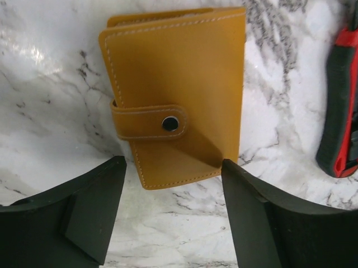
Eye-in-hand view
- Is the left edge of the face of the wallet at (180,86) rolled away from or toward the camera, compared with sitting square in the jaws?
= Toward
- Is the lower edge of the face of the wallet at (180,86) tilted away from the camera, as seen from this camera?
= Yes
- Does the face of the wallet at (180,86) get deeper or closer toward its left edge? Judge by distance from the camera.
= Closer
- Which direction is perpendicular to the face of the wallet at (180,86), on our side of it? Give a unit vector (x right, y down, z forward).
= [0.21, 0.49, -0.85]
